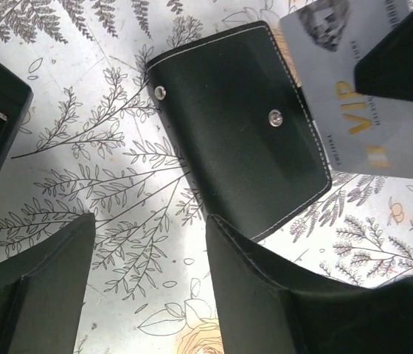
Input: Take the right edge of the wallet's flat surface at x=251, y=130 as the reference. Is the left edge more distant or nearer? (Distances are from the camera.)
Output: Nearer
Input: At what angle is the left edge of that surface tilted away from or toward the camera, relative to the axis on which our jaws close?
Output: Toward the camera by 18 degrees
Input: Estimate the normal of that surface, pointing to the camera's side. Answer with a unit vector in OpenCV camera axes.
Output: (0.45, -0.07, -0.89)
